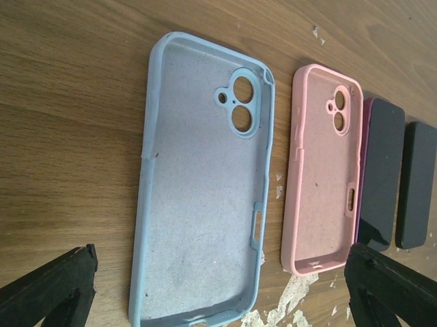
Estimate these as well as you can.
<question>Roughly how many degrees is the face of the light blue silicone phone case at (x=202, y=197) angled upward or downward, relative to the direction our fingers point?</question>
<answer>up by 22 degrees</answer>
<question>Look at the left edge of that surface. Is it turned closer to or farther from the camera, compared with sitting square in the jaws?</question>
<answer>closer</answer>
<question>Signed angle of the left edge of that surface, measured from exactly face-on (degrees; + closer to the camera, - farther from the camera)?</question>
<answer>31</answer>
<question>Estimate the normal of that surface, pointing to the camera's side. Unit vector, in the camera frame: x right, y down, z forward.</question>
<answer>x=0.56, y=0.03, z=-0.83</answer>
